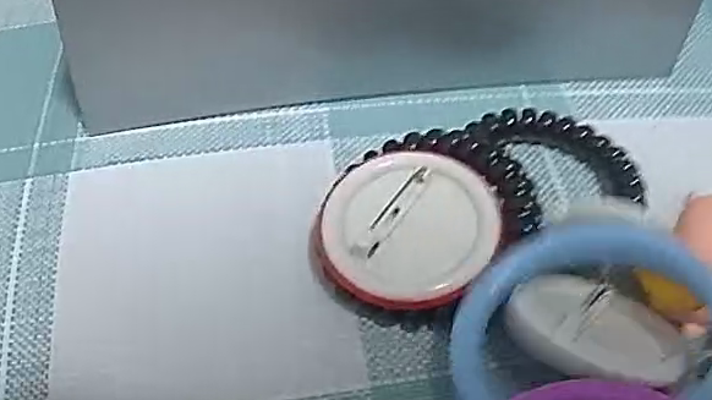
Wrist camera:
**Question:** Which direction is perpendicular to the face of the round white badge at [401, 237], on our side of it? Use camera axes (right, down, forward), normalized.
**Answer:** x=-0.06, y=-0.61, z=-0.79

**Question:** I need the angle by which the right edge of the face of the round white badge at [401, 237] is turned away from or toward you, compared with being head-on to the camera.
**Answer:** Toward by 1 deg

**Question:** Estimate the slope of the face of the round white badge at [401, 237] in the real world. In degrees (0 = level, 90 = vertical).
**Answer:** 4 deg

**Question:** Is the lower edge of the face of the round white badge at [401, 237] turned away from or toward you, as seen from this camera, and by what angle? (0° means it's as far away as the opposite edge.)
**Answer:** Toward by 34 deg

